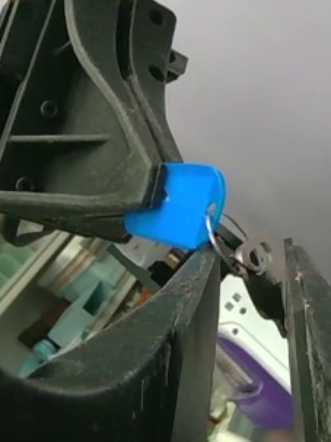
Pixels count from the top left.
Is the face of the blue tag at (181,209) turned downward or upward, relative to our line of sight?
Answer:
up
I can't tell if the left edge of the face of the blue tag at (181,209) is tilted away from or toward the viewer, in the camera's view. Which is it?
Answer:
away
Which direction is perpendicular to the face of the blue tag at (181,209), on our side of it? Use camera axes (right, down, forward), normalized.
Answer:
[-0.78, -0.23, -0.58]
